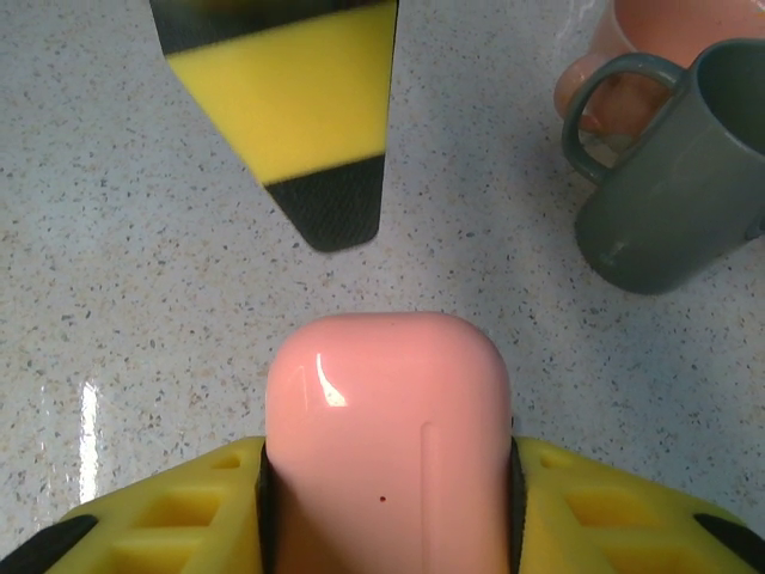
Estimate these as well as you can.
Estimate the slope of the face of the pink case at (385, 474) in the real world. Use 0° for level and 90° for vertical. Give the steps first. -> Normal (right, down, forward): (-0.08, -0.06, -1.00)
Up: (0.10, -0.44, -0.89)
Result: 25 degrees
